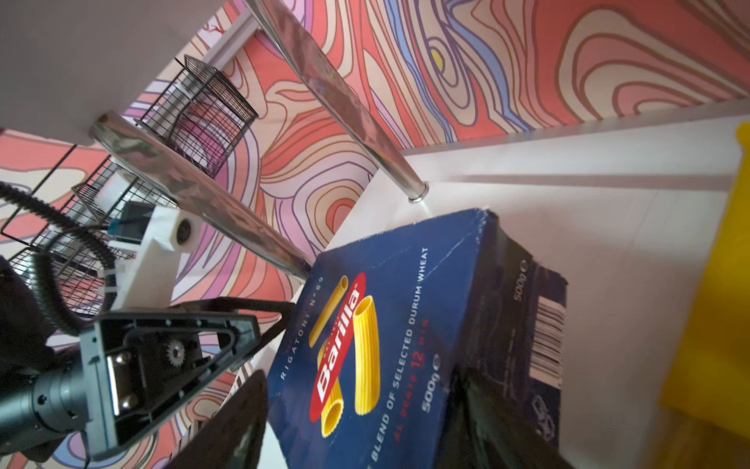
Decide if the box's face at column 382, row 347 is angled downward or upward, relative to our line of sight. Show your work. Normal (right, down, forward): x=-0.76, y=-0.49, z=-0.43
Result: Upward
